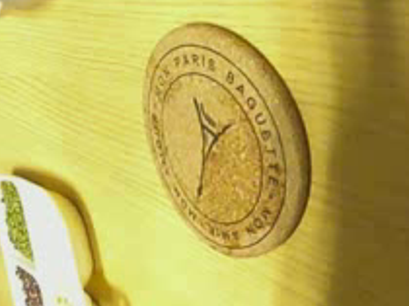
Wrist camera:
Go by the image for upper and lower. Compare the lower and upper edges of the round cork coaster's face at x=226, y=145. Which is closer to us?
upper

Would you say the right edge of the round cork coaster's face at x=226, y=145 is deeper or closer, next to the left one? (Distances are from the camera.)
closer

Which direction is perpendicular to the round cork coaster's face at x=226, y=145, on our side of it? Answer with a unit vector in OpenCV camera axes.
x=-0.74, y=0.35, z=-0.57

